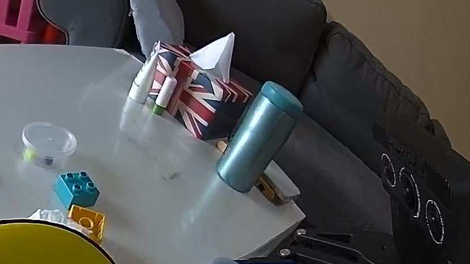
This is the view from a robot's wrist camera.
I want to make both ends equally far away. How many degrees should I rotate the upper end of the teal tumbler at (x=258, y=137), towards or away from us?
turn it 17° away from us

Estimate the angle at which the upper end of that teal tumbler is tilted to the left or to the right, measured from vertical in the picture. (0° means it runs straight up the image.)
32° to the right

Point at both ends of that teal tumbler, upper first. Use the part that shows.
(x=286, y=89) and (x=227, y=184)

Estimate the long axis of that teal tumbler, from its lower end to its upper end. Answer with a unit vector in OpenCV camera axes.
[0.51, -0.80, -0.32]

